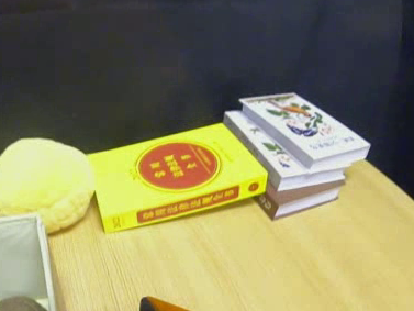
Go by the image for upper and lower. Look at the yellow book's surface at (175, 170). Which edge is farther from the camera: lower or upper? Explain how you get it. Normal (right, down, forward): (0.02, -0.79, -0.62)
Result: the upper edge
